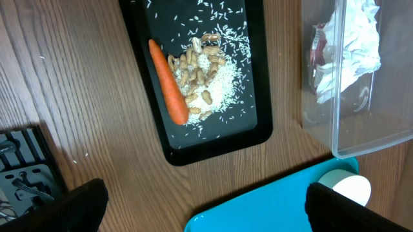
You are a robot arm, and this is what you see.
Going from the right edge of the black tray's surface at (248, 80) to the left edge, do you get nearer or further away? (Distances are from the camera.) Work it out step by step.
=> Normal (right, down, forward): [0.21, 0.33, -0.92]
Result: Nearer
